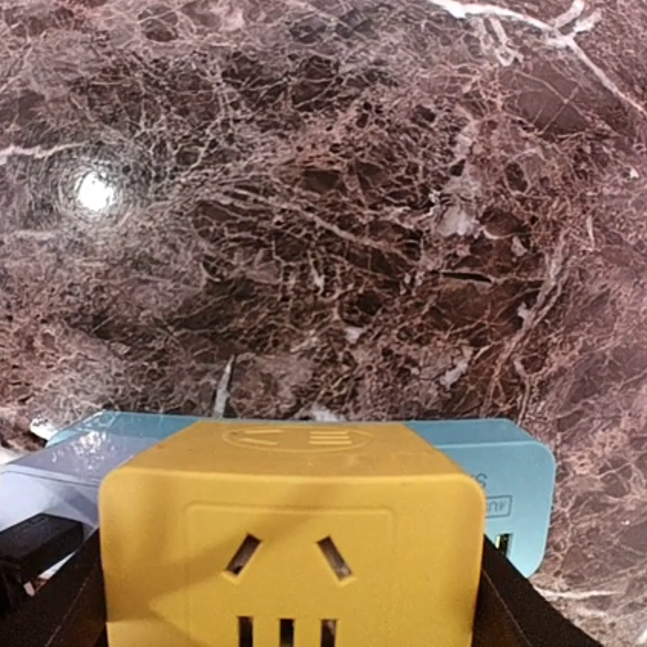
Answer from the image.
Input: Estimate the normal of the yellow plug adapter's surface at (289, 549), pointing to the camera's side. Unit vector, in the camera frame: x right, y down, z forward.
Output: x=0.00, y=-0.06, z=-1.00
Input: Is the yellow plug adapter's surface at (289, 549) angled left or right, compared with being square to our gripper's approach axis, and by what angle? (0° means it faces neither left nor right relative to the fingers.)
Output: left by 4 degrees
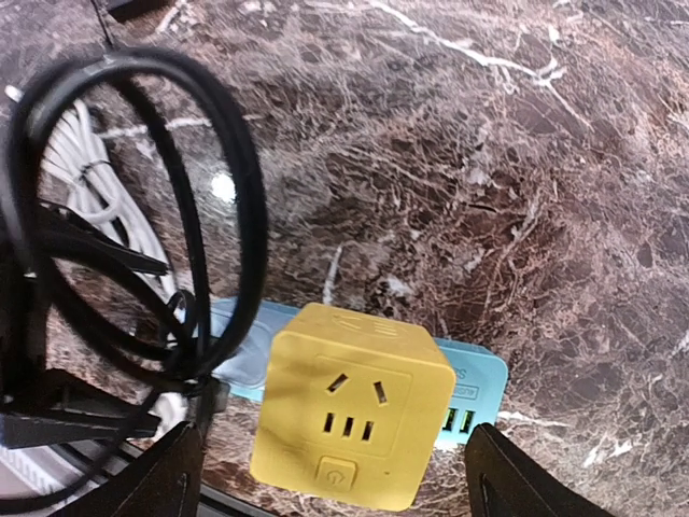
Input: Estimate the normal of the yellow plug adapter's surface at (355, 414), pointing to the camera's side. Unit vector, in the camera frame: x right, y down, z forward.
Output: x=-0.06, y=-0.03, z=-1.00
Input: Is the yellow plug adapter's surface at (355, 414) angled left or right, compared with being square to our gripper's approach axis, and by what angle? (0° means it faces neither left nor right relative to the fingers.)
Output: left by 5 degrees
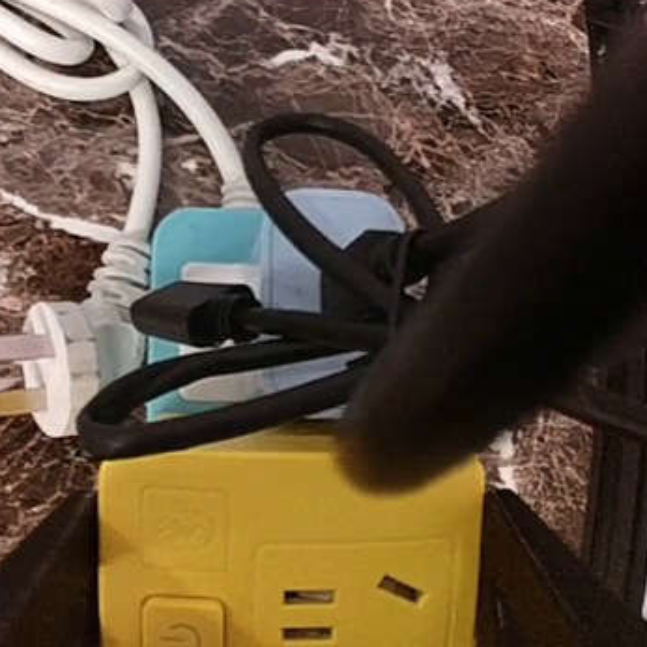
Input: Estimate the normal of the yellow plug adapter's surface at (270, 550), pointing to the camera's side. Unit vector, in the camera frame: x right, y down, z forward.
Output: x=0.11, y=-0.05, z=-0.99
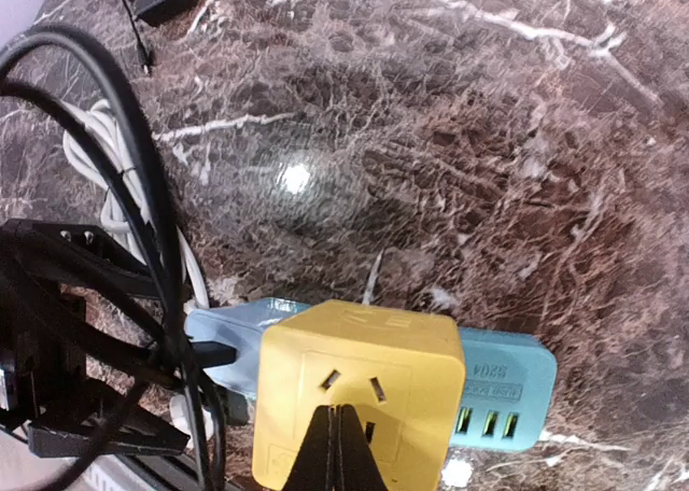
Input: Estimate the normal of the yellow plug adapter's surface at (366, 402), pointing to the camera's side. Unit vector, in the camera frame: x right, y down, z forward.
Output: x=-0.21, y=-0.06, z=-0.98
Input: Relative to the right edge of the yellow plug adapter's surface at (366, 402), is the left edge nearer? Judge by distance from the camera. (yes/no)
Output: no
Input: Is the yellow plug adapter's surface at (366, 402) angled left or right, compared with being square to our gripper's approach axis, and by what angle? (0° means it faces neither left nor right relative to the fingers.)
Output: left by 15 degrees
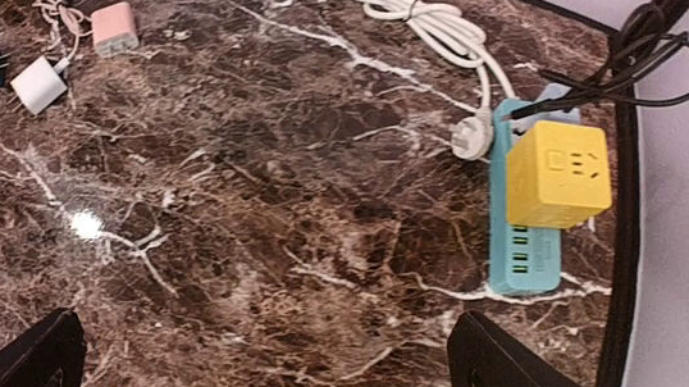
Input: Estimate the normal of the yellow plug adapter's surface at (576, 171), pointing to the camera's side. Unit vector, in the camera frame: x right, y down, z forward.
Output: x=0.05, y=-0.25, z=-0.97
